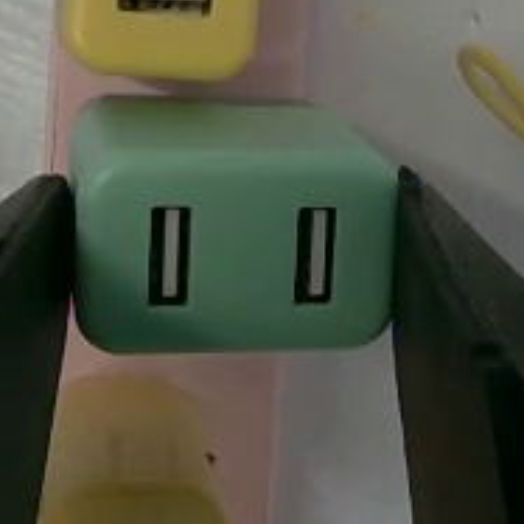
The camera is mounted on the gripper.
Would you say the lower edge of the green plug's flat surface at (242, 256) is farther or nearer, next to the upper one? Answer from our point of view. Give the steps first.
Normal (right, down, forward): [0.12, 0.25, -0.96]
Result: Farther.
